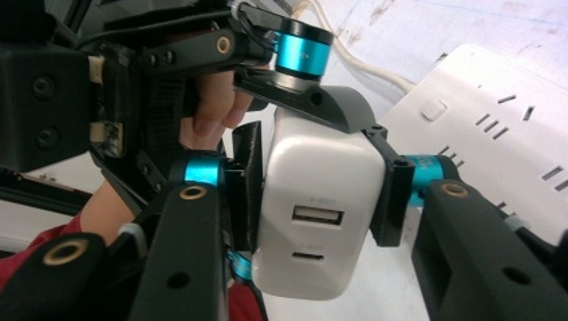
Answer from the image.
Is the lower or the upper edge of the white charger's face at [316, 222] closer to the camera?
Upper
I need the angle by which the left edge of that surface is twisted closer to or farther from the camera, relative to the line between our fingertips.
Farther by 2 degrees
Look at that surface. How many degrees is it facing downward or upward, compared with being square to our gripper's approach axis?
Down by 2 degrees
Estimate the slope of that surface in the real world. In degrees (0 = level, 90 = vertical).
65 degrees
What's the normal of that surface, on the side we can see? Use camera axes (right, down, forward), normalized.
(-0.02, 0.34, -0.94)
